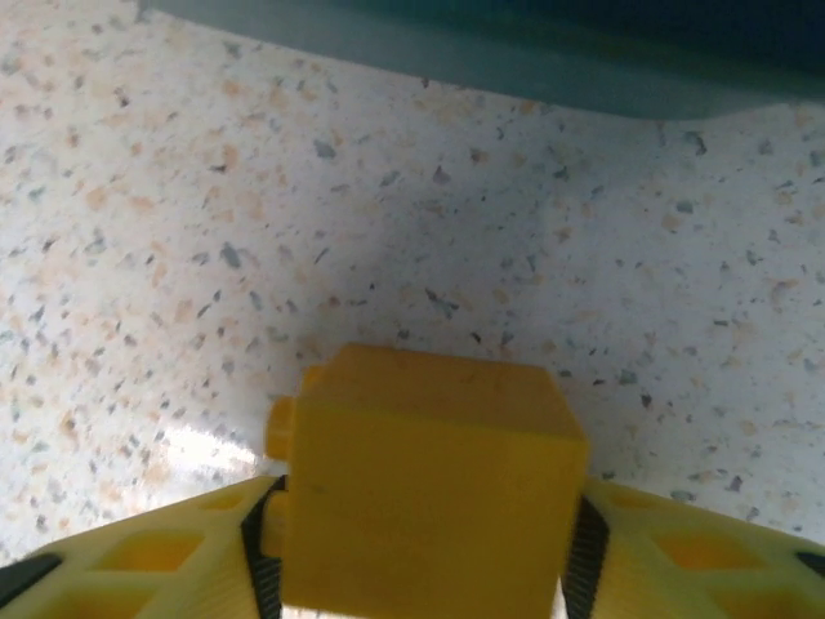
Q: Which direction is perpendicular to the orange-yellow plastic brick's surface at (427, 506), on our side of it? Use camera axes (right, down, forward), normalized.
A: [-0.06, 0.12, -0.99]
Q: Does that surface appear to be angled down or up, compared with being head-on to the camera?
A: Down.
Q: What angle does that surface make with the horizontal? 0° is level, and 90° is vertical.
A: 3 degrees.
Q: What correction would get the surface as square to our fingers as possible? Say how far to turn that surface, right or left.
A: Turn it 3 degrees right.
